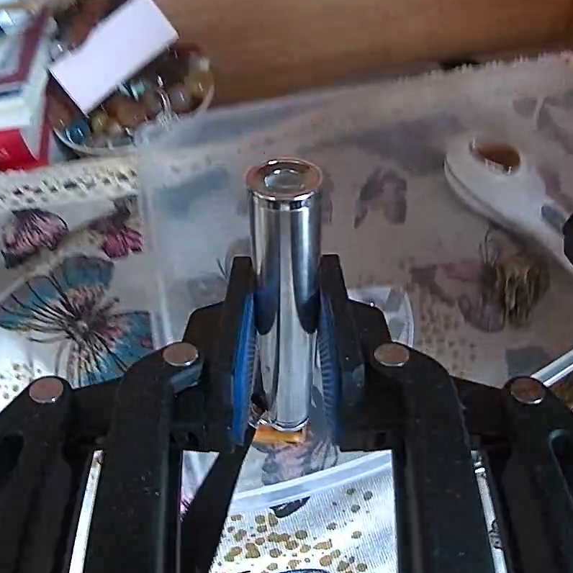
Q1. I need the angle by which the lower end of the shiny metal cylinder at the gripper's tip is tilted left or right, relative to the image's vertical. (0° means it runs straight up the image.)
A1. 0 deg

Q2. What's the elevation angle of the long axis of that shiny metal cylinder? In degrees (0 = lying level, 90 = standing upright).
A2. 68 deg

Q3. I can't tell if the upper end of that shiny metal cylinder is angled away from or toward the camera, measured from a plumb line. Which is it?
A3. Away

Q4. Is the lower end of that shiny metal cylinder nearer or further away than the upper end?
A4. Further away

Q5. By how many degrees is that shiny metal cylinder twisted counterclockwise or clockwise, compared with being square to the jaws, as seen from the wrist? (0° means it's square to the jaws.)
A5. 0 deg

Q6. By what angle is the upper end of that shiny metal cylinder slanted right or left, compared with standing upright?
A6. 1 deg right

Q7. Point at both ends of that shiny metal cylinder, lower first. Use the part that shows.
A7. (285, 430) and (286, 158)

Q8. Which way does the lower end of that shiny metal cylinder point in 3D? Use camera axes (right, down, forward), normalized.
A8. x=0.00, y=0.79, z=0.62

